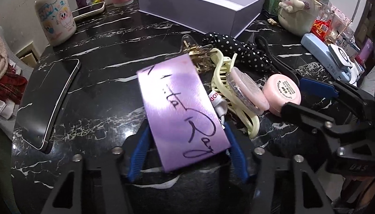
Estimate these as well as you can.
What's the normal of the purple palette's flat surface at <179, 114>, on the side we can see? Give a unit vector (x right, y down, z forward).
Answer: [-0.02, -0.32, -0.95]
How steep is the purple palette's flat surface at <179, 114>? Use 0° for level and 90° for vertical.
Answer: 12 deg
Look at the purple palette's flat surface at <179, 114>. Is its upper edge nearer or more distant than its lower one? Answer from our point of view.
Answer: more distant
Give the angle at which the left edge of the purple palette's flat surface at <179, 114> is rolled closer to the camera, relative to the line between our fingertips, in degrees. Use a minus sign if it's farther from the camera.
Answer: -2
